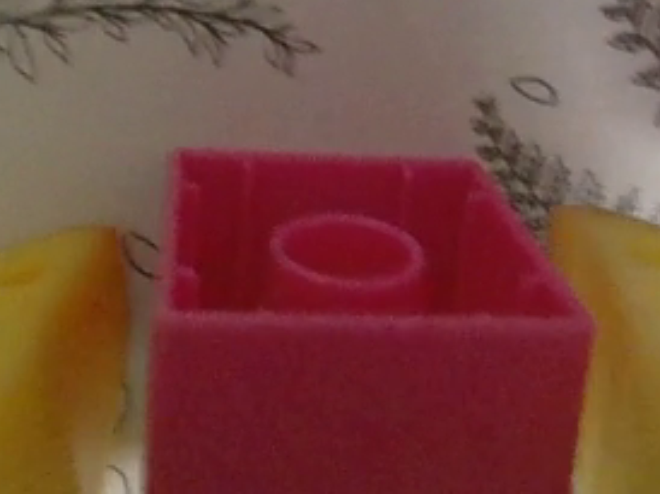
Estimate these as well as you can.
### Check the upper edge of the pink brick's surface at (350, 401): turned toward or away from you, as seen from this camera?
Toward

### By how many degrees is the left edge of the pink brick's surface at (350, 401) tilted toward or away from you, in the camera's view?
Toward by 7 degrees

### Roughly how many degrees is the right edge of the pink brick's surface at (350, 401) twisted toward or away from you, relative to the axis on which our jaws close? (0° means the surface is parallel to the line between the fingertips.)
Away by 5 degrees

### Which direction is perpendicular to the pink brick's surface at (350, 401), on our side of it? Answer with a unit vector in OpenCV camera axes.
[0.08, 0.45, -0.89]

